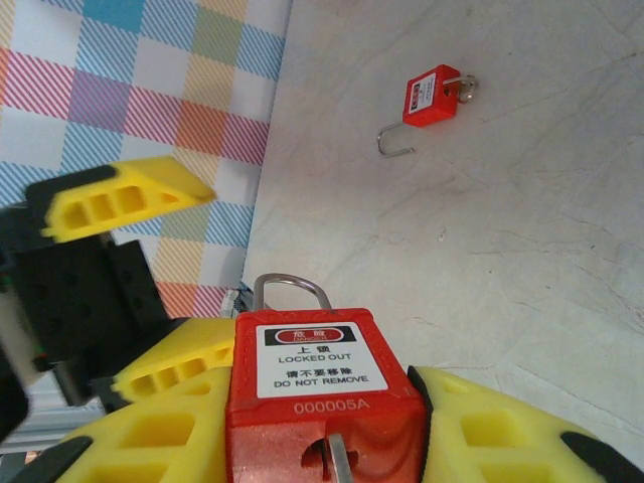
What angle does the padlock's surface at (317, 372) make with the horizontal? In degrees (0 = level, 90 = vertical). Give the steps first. Normal (right, down, forward): (0.03, -0.94, -0.35)
Up: (-0.88, -0.14, -0.46)
Result: 74°
